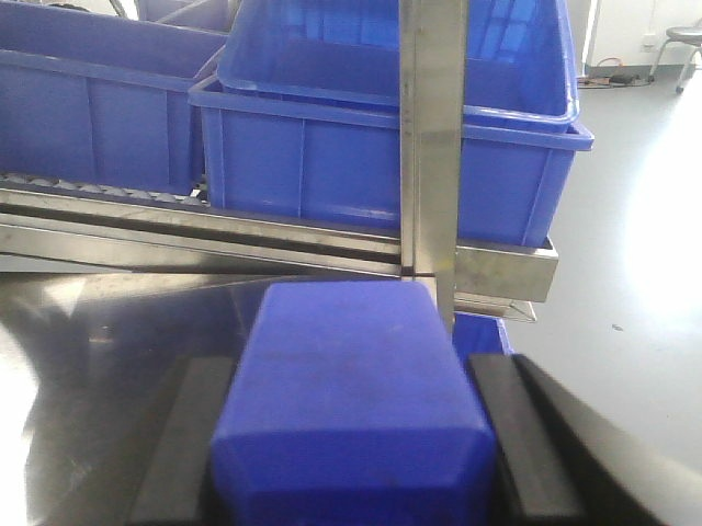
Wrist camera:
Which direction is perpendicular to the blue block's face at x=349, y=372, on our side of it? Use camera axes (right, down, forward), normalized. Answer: x=-0.03, y=-0.92, z=-0.40
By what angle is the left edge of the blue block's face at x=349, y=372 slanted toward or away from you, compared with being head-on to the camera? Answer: 3 deg away from me
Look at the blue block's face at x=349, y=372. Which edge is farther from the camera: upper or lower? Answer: The upper edge
